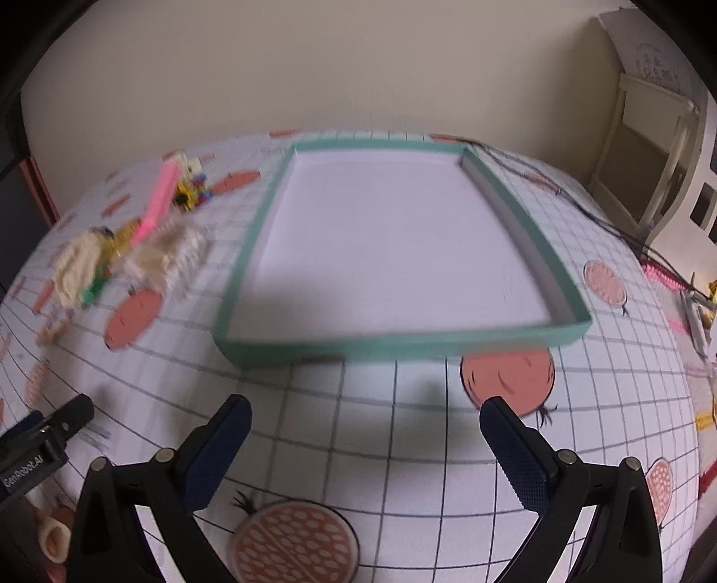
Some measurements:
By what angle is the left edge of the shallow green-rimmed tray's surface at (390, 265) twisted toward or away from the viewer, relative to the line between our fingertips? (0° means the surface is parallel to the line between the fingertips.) 0 degrees
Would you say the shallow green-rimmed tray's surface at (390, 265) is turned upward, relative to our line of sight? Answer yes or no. yes
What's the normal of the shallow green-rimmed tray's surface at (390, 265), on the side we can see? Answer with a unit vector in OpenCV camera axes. x=-0.01, y=-0.65, z=-0.76
